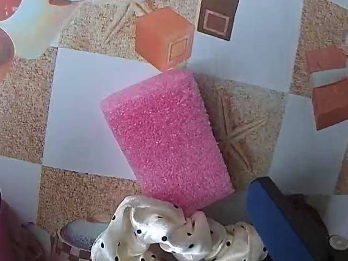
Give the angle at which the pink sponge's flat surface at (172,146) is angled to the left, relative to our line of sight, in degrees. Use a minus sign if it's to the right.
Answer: -13
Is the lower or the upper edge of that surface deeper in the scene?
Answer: the lower edge
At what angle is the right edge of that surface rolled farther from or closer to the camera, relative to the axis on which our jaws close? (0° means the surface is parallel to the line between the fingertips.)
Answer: farther from the camera by 2°
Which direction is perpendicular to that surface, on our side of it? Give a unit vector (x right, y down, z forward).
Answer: [0.21, 0.26, -0.94]
